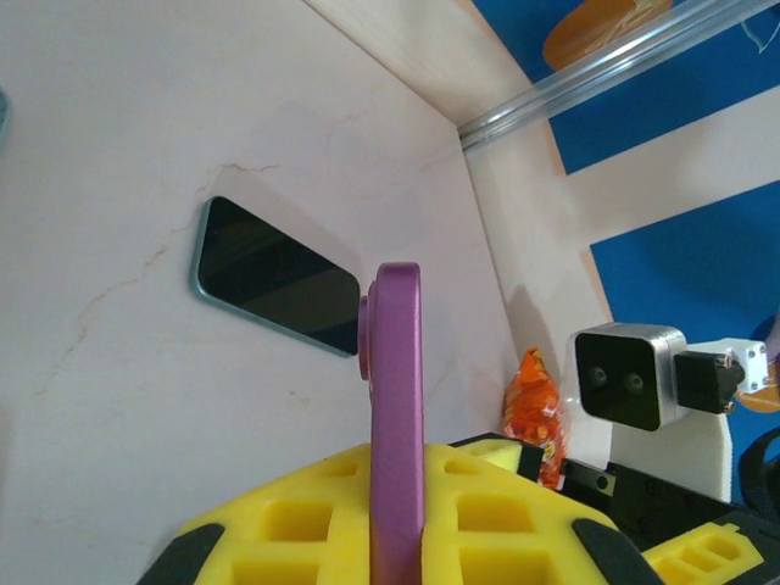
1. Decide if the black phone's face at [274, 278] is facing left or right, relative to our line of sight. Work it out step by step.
Normal (right, down, forward): [0.81, -0.29, -0.52]
Result: Right
